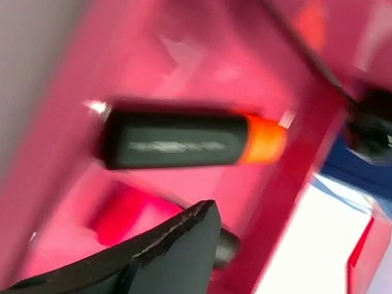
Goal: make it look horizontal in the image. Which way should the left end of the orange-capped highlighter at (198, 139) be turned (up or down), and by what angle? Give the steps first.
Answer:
Ends: left (99, 135); right (286, 143)
Result: turn it 2 degrees down
